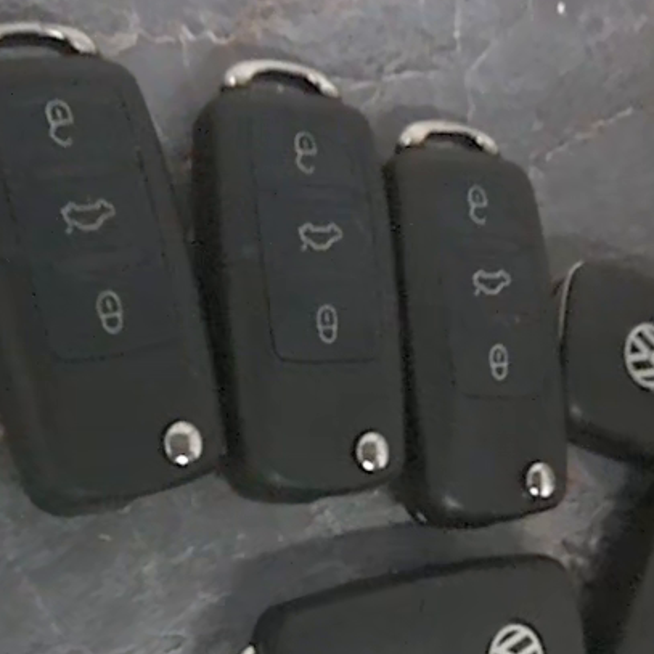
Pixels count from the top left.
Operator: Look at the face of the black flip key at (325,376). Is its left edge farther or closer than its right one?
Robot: closer
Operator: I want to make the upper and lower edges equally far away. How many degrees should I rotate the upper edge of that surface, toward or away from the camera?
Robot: turn it toward the camera by 9°
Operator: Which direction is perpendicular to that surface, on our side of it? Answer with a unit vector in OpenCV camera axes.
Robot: [0.46, -0.18, -0.87]
